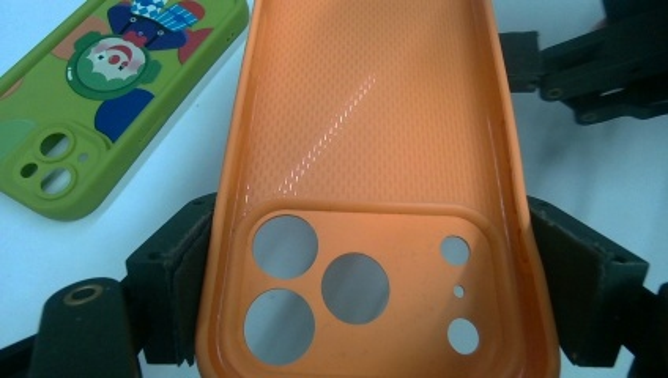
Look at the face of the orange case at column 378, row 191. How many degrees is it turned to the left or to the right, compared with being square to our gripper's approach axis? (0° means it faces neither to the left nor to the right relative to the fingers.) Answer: 0°
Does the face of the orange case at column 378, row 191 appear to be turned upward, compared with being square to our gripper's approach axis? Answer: Yes
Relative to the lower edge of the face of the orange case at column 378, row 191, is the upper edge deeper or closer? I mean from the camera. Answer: Deeper
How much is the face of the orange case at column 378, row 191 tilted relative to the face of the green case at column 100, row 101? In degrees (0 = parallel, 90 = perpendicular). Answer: 3°
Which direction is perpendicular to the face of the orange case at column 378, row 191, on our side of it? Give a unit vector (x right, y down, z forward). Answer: [0.00, -0.37, -0.93]
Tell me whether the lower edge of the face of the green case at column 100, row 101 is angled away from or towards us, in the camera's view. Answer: Towards
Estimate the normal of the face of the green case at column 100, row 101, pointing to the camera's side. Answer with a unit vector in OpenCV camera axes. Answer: [0.04, -0.35, -0.93]
